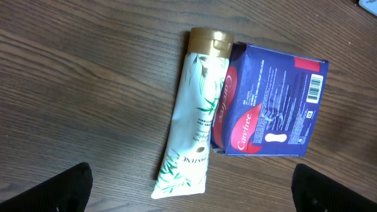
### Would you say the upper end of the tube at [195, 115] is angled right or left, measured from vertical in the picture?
right

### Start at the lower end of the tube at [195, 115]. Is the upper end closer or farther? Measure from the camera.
closer

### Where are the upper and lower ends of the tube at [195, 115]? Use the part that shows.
[212, 29] and [176, 204]

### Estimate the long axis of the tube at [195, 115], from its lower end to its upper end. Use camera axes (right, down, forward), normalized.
x=0.18, y=-0.95, z=-0.27

